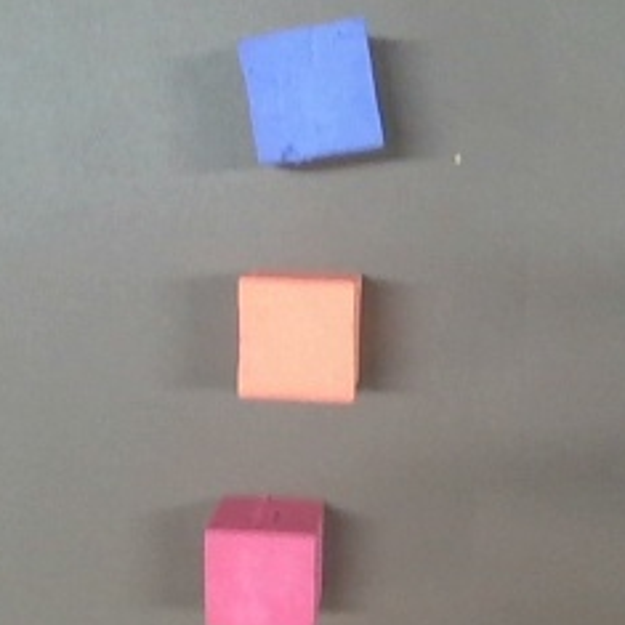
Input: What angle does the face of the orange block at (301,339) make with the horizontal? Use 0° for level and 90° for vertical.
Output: 1 degree.
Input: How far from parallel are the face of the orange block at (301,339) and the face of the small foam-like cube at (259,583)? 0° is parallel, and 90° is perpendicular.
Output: 1 degree.
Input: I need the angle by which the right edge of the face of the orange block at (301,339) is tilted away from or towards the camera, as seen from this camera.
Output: Towards by 6 degrees.
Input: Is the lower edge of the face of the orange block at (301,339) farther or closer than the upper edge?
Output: Farther.
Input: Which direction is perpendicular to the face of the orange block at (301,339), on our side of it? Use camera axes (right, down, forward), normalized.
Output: (-0.10, 0.12, -0.99)
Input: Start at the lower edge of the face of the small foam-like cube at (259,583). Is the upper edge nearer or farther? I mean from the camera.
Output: Nearer.
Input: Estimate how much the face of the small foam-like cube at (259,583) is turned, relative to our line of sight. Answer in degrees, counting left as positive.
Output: 10
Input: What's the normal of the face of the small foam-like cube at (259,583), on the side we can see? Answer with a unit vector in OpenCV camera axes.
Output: (-0.11, 0.11, -0.99)
